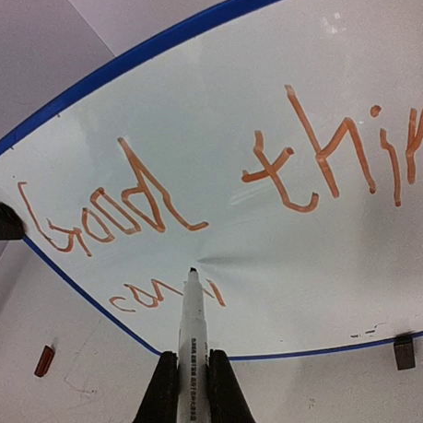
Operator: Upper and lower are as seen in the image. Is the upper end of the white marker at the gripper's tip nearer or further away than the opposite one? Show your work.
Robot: Ends: upper [194, 268]; lower [192, 422]
Axis, lower to upper (right, down, forward): (-0.04, -0.33, 0.94)
Result: further away
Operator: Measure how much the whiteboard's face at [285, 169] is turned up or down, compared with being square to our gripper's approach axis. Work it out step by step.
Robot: Normal (right, down, forward): (-0.14, 0.67, -0.73)
Fingers: (-0.05, -0.47, 0.88)
Result: down by 15°
